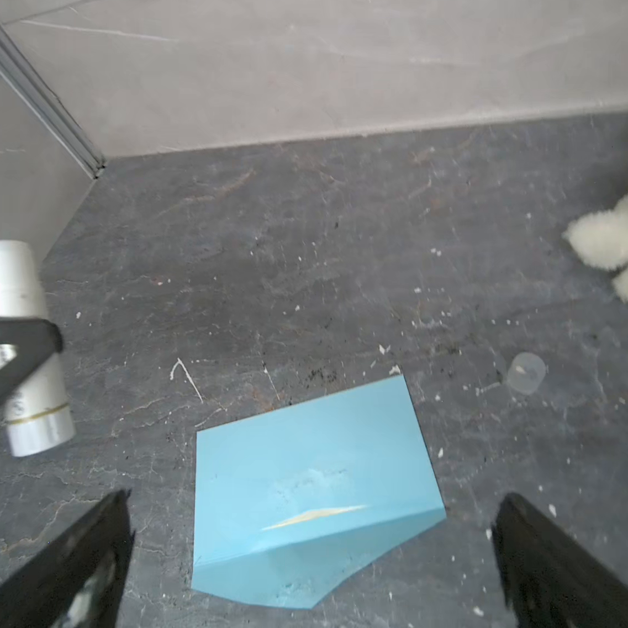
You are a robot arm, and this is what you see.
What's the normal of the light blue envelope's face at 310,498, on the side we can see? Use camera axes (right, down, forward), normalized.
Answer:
[-0.25, -0.50, -0.83]
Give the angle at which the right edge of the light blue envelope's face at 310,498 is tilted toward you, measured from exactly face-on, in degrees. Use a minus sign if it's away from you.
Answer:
15
